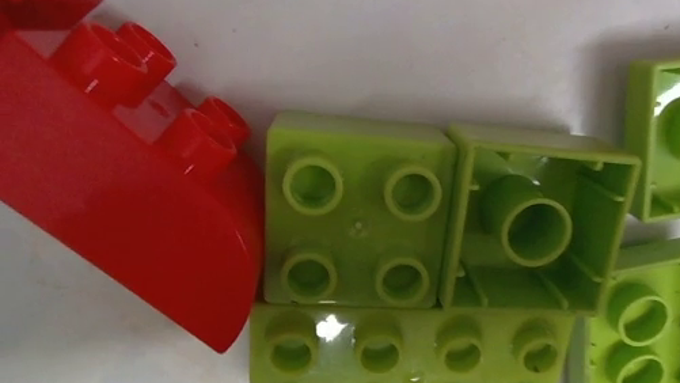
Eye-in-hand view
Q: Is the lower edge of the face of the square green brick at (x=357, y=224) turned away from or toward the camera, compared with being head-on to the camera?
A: away
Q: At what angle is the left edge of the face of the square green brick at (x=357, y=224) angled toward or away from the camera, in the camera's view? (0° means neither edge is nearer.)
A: 3 degrees toward
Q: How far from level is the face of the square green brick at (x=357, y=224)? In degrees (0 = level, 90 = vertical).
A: 3 degrees
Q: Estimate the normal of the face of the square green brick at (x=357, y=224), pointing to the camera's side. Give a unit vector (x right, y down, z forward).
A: (0.02, 0.23, -0.97)
